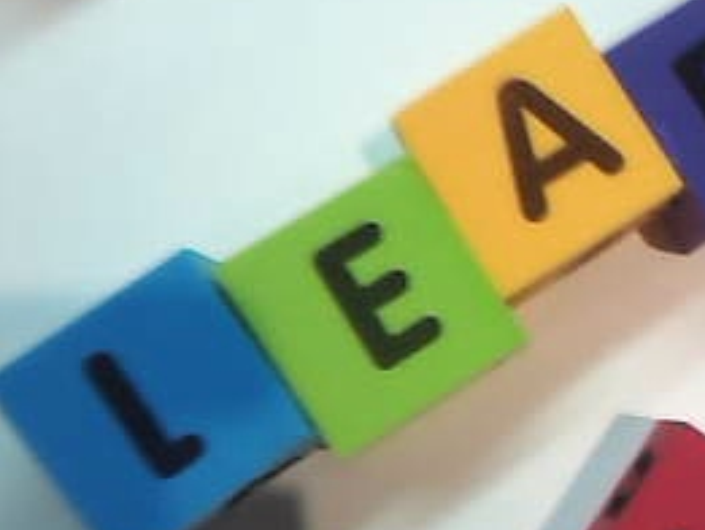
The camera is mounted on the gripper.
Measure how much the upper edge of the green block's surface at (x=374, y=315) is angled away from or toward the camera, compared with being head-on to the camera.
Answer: 3 deg away
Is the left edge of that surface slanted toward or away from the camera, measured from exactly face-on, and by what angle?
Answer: 6 deg away
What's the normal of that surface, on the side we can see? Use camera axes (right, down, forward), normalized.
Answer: (-0.12, -0.09, -0.99)
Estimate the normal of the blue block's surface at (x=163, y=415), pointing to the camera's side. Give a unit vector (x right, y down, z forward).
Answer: (-0.13, -0.08, -0.99)
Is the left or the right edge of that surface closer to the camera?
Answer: right
